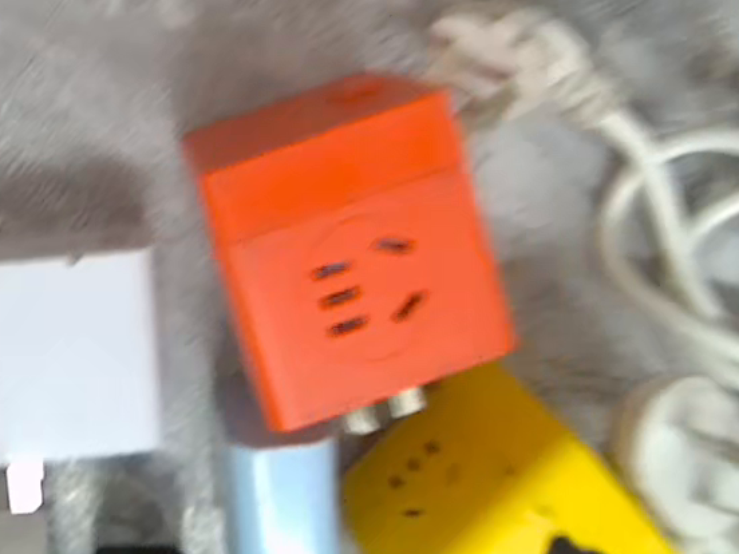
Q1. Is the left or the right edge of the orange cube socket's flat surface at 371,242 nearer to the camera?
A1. Left

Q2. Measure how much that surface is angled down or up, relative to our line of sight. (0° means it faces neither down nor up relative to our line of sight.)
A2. Down by 15 degrees

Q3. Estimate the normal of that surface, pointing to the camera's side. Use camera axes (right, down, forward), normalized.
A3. (0.27, 0.28, -0.92)

